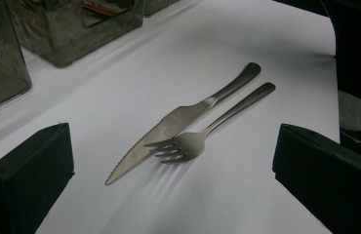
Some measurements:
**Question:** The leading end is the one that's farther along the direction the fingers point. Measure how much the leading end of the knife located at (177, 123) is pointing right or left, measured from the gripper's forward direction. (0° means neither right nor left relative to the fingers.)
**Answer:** right by 49 deg

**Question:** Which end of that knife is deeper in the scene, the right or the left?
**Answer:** right

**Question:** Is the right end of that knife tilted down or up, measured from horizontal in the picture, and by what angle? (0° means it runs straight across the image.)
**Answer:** up by 34 deg

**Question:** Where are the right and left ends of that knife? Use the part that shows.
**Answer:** (260, 67) and (100, 176)

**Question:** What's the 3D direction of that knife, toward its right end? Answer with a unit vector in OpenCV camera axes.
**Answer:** x=0.66, y=-0.44, z=0.60

